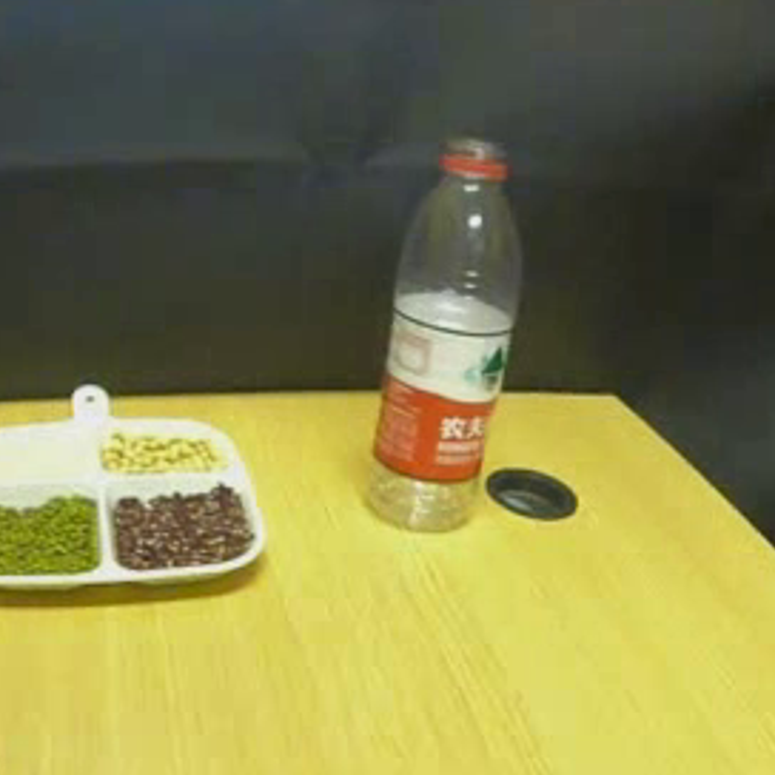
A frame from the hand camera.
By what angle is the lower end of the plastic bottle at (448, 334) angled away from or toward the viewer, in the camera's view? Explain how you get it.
Ends: lower (410, 528); upper (472, 138)
Axis, upper to lower (right, down, forward): [-0.15, 0.96, 0.23]
Result: away from the viewer by 9 deg
